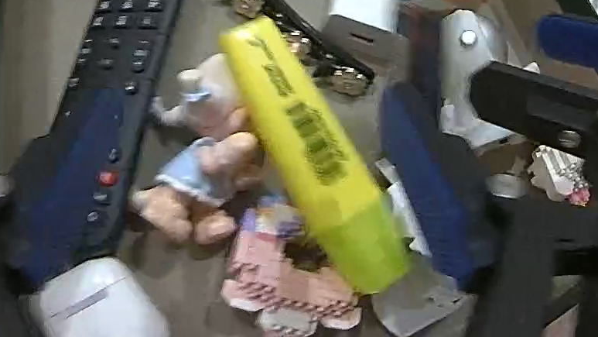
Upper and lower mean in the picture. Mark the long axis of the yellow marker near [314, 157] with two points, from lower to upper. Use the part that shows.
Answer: [387, 287] and [241, 23]
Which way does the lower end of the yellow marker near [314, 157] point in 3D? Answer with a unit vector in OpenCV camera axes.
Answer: (0.47, 0.88, -0.06)
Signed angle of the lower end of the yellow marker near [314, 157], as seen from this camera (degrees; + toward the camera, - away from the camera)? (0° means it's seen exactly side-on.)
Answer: 4
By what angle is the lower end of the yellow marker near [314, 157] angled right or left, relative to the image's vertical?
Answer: Right by 29°
